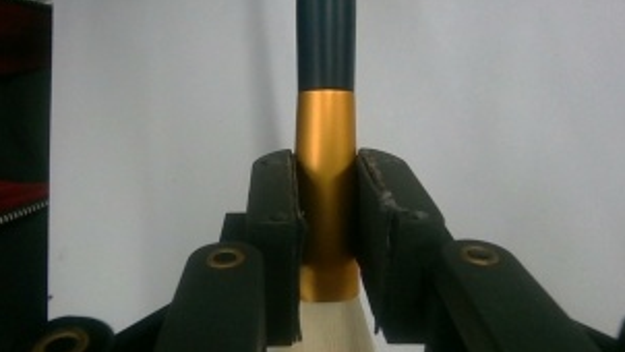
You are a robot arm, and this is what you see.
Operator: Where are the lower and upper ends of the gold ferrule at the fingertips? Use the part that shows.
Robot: (330, 301) and (325, 90)
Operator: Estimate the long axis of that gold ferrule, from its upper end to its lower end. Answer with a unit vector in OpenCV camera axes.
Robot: [0.03, 0.99, 0.13]
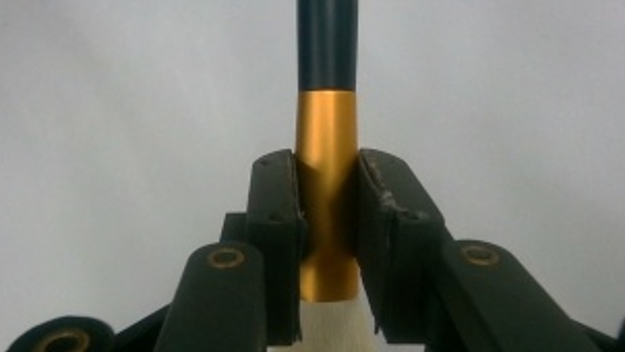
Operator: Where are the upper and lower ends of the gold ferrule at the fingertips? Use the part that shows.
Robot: (327, 91) and (332, 301)
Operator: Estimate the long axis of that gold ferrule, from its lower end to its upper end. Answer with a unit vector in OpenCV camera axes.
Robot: [-0.04, -0.97, -0.25]
